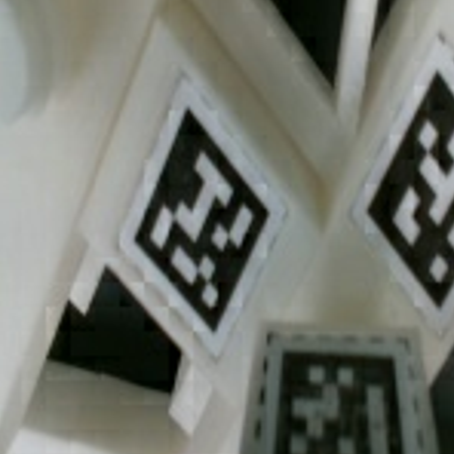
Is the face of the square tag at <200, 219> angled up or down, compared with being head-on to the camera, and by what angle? 20 deg down
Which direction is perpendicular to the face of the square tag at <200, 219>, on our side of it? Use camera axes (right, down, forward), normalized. (-0.18, 0.34, -0.92)
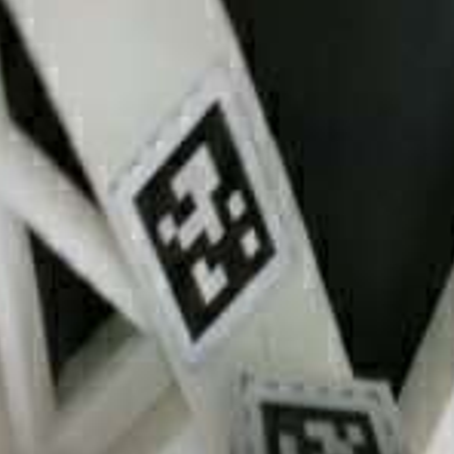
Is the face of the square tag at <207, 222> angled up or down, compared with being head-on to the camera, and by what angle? 13 deg down
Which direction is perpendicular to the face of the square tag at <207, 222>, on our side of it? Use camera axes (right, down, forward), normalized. (-0.01, 0.22, -0.97)
